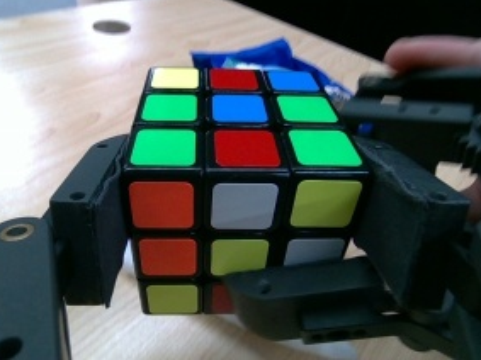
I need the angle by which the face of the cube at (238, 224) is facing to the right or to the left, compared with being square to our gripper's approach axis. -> 0°
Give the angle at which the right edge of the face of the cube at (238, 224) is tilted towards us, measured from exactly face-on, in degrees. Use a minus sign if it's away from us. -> -7
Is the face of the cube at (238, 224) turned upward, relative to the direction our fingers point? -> no
